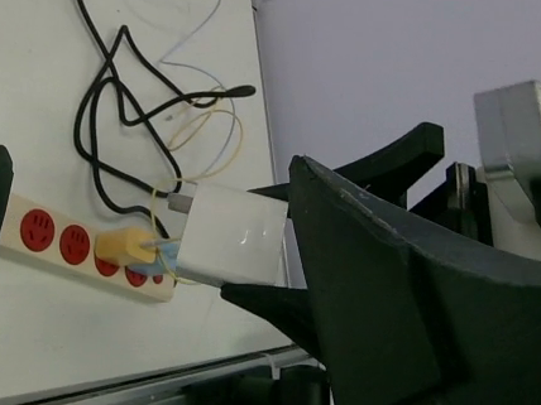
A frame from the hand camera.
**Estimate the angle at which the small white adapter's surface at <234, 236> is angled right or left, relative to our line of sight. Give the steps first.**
Normal (right, down, forward): (0.17, -0.38, -0.91)
Result: Right by 7 deg

